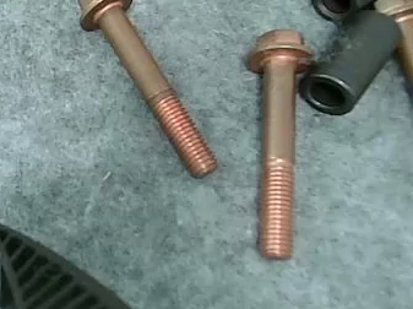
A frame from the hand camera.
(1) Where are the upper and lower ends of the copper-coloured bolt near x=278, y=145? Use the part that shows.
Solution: x=281, y=30 and x=274, y=259
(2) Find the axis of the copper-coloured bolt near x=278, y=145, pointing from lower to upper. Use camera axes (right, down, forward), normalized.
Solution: x=0.07, y=-0.95, z=0.32
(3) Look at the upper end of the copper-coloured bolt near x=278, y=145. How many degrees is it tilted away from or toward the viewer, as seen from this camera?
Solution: Away by 21 degrees.
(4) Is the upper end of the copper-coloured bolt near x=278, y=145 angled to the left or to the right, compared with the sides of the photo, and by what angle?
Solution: Right by 2 degrees.
